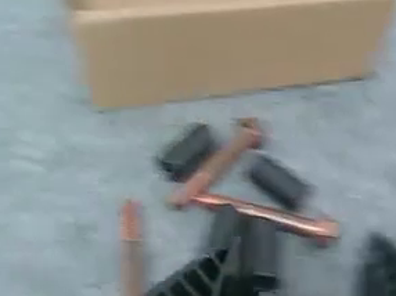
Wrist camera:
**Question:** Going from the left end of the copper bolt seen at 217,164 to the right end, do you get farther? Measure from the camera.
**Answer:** Yes.

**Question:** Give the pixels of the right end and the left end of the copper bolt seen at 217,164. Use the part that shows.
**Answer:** 260,123 and 172,206

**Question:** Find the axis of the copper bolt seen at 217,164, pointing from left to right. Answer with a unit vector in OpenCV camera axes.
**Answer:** (0.65, -0.59, 0.48)

